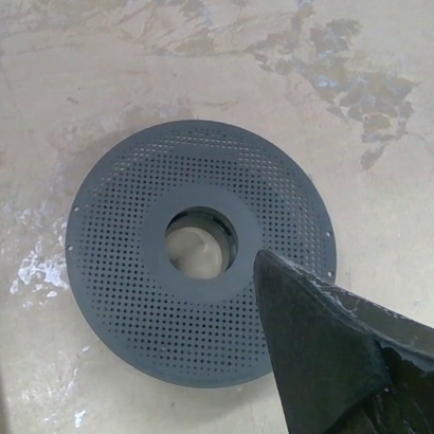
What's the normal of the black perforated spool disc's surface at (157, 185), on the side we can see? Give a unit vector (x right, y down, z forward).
x=0.18, y=-0.28, z=-0.94
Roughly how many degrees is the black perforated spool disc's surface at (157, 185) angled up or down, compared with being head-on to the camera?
up by 20 degrees
